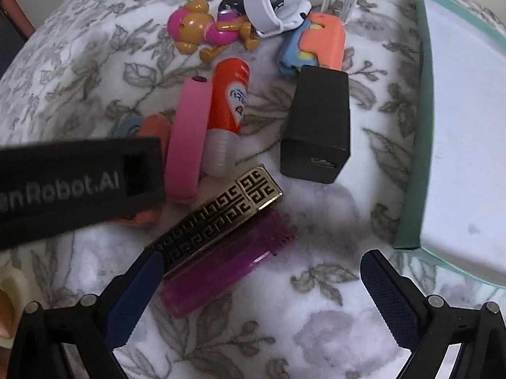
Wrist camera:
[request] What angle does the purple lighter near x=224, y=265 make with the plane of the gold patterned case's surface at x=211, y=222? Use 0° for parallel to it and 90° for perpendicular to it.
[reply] 1°
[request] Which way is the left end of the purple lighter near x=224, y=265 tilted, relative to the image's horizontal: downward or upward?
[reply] downward
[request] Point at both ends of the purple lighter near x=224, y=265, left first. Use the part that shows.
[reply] x=165, y=308 and x=282, y=219
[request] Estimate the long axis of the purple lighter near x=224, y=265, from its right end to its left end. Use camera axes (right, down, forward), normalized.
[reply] (-0.77, 0.63, -0.04)
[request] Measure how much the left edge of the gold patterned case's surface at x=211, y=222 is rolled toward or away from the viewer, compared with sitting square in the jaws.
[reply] away from the viewer by 7°
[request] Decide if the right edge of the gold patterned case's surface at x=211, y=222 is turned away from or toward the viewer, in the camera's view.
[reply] toward the viewer
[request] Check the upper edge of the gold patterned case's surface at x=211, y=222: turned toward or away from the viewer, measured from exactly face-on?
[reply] away from the viewer
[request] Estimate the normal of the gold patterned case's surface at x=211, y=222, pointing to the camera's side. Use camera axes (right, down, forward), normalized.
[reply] (-0.14, -0.26, -0.95)
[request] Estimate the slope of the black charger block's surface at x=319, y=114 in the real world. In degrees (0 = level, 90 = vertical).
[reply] 5°
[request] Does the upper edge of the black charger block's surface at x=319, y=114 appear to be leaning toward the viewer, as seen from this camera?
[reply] no
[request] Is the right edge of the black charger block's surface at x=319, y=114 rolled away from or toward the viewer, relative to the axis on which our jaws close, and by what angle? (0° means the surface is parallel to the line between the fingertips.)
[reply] toward the viewer by 2°
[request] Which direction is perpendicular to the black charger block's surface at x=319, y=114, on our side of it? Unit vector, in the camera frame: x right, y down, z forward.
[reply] (-0.06, -0.33, -0.94)
